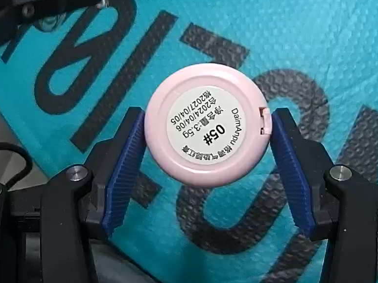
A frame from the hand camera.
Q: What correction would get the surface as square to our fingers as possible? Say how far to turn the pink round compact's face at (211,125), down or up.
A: Turn it 36 deg down.
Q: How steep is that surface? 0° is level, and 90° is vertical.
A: 10 deg.
